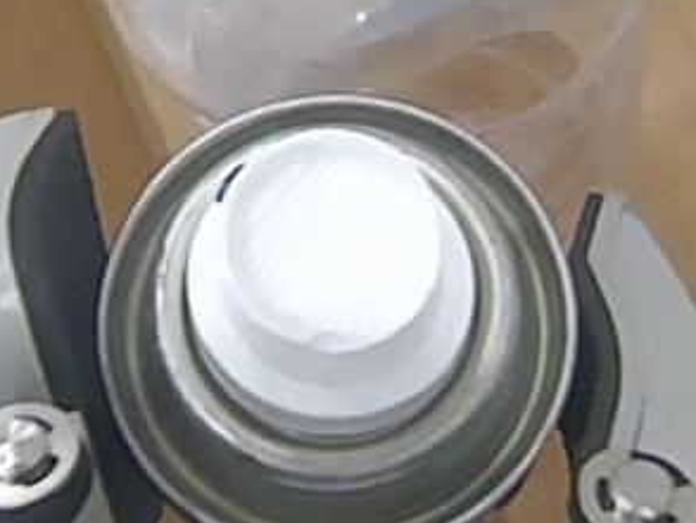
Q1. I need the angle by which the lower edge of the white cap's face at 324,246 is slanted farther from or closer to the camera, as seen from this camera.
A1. 16 deg closer to the camera

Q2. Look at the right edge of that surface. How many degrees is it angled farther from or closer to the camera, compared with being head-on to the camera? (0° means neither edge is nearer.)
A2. 2 deg closer to the camera

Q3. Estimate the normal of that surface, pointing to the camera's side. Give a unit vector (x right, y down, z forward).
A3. x=-0.01, y=-0.26, z=-0.97

